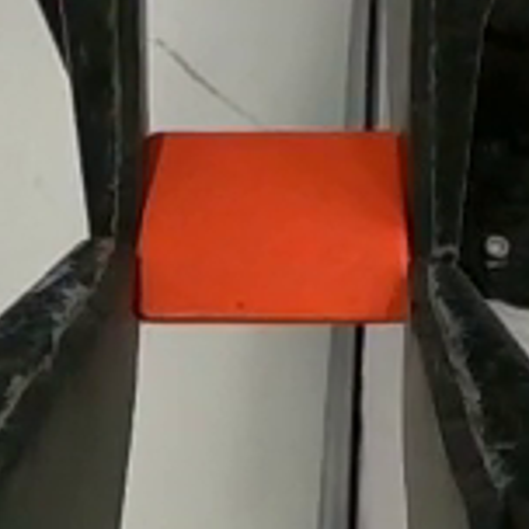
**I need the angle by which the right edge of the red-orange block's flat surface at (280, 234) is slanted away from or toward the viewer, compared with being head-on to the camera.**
0 deg

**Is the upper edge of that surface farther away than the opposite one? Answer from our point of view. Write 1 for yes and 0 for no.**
1

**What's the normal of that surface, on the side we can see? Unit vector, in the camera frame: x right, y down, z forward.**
(-0.01, -0.63, -0.78)

